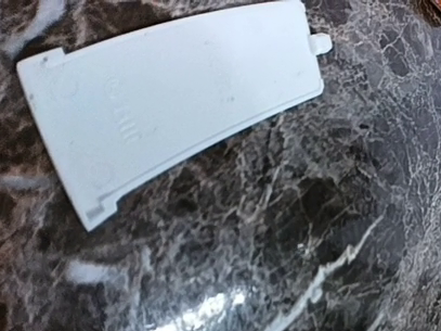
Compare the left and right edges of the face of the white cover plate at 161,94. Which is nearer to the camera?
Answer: The left edge.
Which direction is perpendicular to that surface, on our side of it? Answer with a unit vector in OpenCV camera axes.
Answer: [0.57, -0.02, -0.82]
